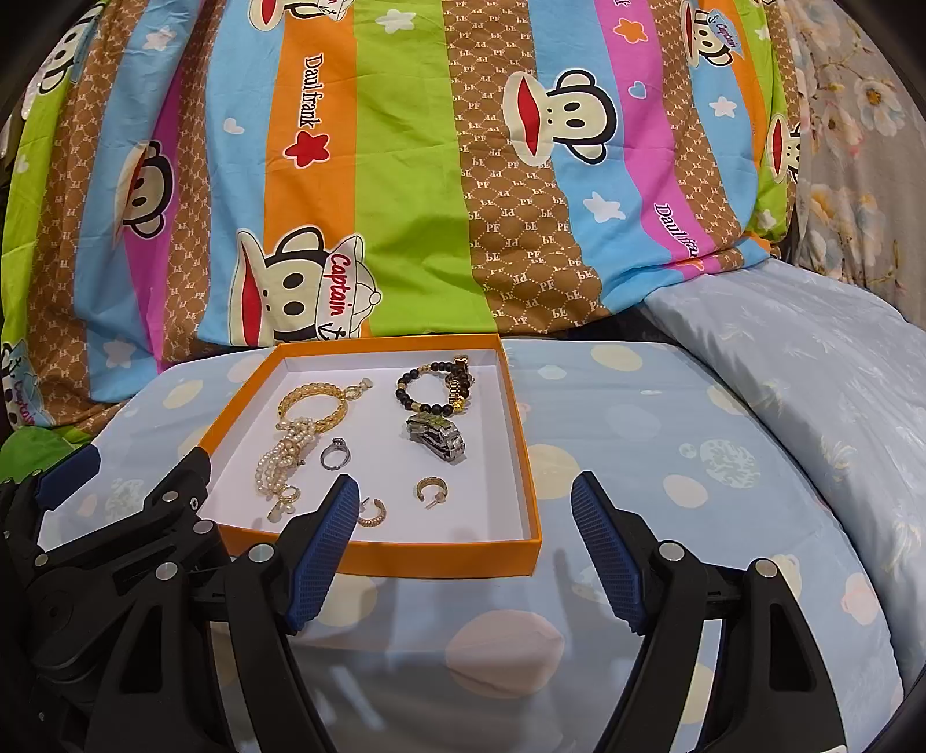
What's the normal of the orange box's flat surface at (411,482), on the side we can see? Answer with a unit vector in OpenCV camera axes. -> x=-0.03, y=-0.84, z=-0.54
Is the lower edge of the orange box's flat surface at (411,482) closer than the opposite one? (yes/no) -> Yes
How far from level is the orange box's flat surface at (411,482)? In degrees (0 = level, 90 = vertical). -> 1 degree
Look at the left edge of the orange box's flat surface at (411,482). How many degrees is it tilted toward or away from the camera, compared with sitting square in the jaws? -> Away by 2 degrees
